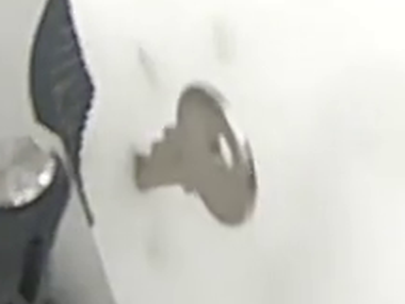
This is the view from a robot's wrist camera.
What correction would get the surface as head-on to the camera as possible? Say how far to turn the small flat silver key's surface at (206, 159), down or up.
Turn it down by 5°.

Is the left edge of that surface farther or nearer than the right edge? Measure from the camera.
Nearer.

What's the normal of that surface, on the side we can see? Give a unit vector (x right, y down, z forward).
(0.29, -0.09, -0.95)

